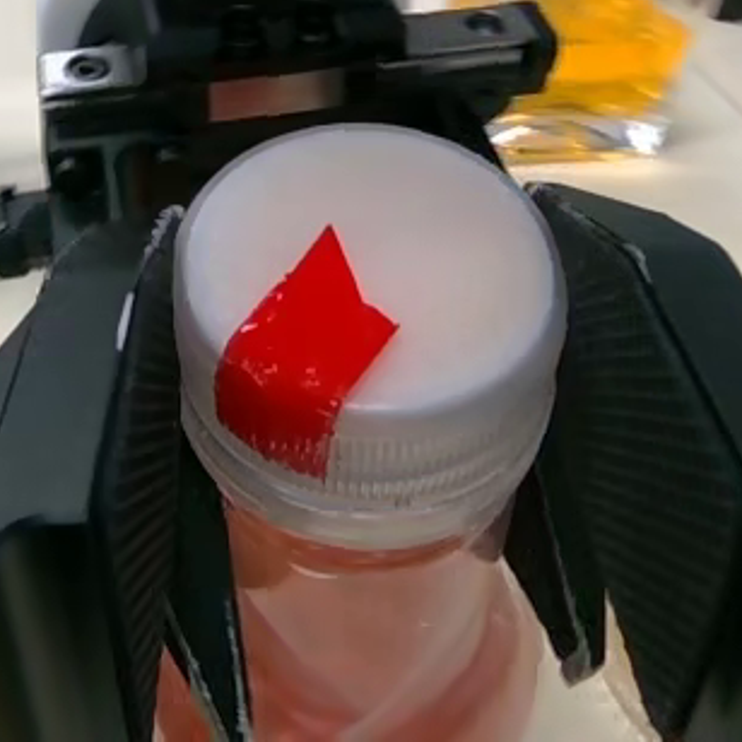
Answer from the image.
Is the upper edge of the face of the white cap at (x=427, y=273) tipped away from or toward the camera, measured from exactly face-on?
Away from the camera.
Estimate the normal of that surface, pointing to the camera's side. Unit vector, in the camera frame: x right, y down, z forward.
x=0.06, y=-0.61, z=-0.79
